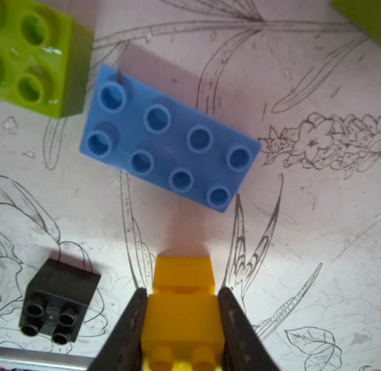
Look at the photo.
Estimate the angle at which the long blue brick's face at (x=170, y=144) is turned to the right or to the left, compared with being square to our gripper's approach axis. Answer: Left by 1 degree.
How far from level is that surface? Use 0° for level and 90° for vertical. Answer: 2 degrees.
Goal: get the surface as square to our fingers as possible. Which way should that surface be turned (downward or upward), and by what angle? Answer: Turn it down by 3 degrees.
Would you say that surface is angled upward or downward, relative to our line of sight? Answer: Down.
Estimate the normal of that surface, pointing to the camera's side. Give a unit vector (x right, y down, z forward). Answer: x=0.01, y=0.41, z=-0.91
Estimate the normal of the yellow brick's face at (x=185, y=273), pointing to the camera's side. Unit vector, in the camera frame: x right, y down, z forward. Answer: x=0.03, y=-0.96, z=-0.29
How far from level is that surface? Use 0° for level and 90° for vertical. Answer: 83 degrees.
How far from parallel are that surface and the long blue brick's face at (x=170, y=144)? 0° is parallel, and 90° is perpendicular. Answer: 83 degrees.
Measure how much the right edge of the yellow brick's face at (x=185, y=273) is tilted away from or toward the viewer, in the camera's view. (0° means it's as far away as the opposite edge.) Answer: Away by 2 degrees.
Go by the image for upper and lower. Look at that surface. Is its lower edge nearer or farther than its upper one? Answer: Nearer.
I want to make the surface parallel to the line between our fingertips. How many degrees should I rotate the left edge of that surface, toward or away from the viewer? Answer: Turn it away from the viewer by 1 degree.
